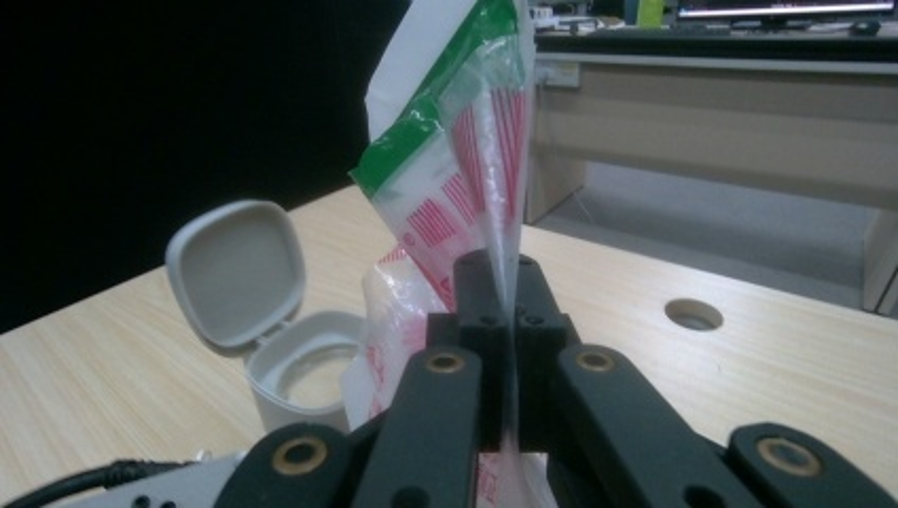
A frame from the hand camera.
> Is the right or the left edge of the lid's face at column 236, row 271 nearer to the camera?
Left
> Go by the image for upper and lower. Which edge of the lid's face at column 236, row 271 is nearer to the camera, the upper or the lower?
Upper
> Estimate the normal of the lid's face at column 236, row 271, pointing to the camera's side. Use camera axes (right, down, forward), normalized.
[0.86, 0.20, -0.46]
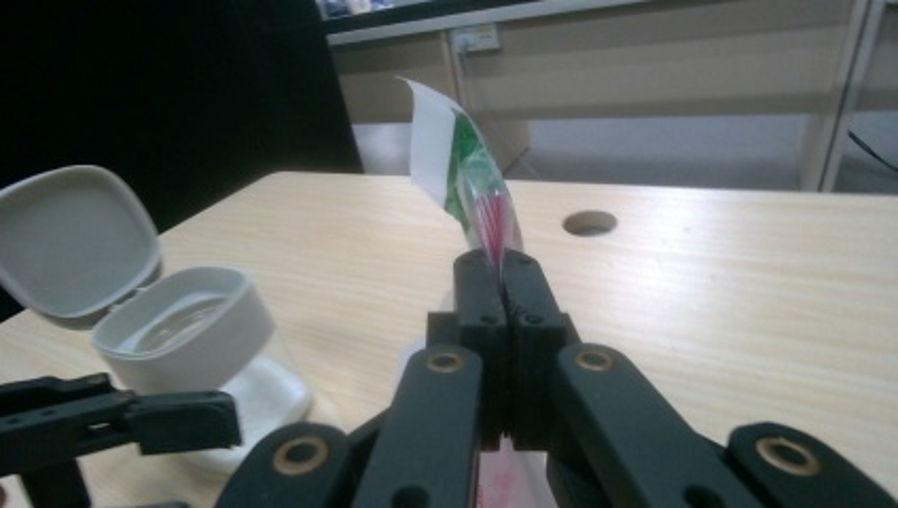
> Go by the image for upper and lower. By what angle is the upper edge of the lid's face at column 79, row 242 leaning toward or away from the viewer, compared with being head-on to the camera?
Toward by 2°
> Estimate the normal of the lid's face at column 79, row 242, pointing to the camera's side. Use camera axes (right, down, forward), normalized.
[0.91, 0.04, -0.42]
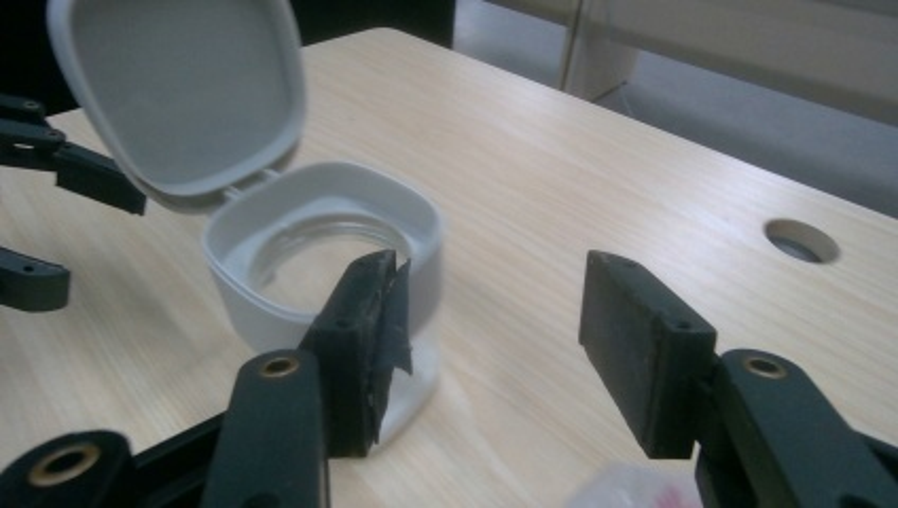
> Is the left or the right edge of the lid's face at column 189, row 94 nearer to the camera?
Left
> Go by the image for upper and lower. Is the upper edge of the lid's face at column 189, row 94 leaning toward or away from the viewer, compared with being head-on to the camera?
Toward
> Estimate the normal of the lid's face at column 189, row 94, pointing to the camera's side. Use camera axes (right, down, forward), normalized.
[0.83, 0.39, -0.41]
